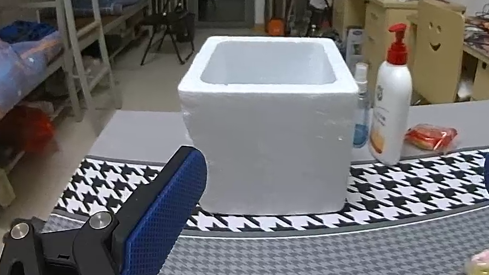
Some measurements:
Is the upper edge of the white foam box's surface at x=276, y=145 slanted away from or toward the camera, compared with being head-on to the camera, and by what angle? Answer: Toward by 35 deg
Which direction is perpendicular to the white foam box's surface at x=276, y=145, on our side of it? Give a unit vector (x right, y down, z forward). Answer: [-0.07, 0.55, -0.83]
